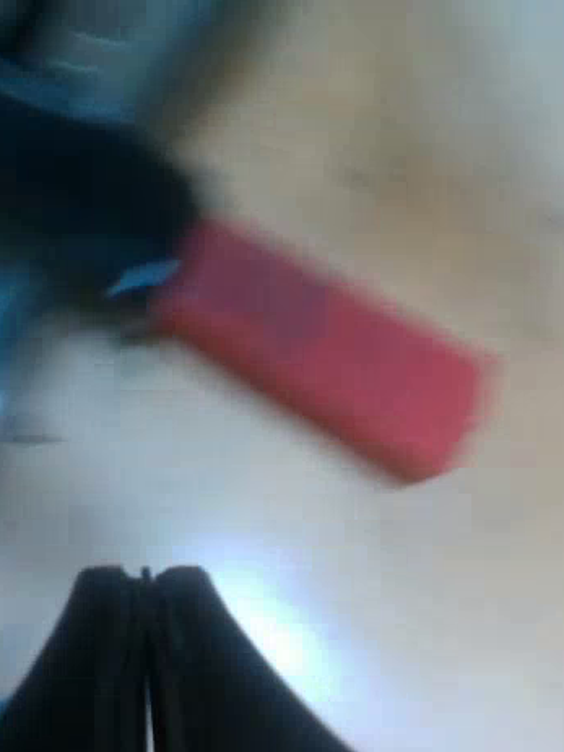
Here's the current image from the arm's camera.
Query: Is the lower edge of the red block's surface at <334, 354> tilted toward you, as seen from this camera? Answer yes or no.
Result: yes
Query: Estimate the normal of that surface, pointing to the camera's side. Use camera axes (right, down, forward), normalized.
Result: x=0.18, y=-0.31, z=-0.93
